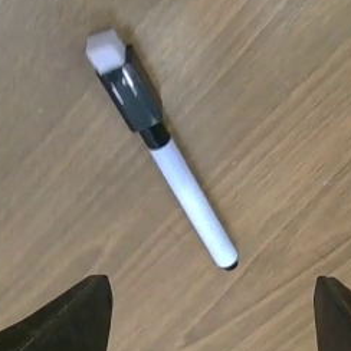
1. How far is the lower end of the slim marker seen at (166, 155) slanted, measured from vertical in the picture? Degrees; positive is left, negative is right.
-29
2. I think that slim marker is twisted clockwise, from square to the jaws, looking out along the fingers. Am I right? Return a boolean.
false
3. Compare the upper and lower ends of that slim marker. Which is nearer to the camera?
the upper end
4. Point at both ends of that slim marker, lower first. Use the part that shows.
(231, 270) and (98, 32)
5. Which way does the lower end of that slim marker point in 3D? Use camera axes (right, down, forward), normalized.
x=0.38, y=0.68, z=0.62
